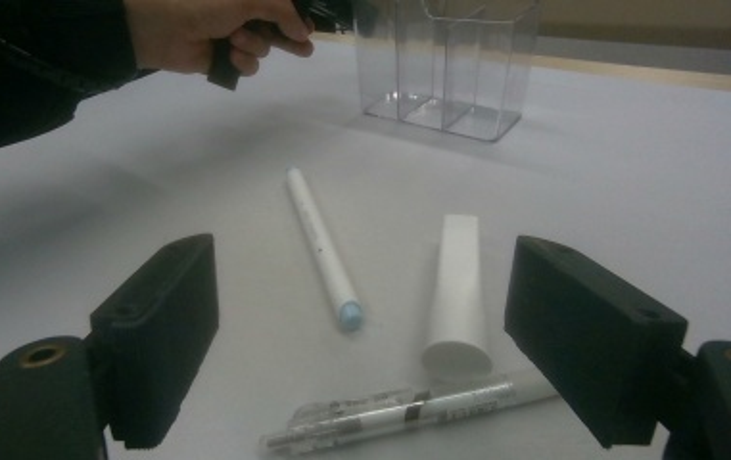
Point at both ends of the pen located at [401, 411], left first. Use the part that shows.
[258, 437] and [553, 384]
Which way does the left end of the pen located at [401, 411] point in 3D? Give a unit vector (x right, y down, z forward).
(-0.98, 0.20, -0.05)
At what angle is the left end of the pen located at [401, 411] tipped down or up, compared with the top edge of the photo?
down by 10 degrees
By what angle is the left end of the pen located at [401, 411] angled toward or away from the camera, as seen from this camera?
toward the camera by 3 degrees
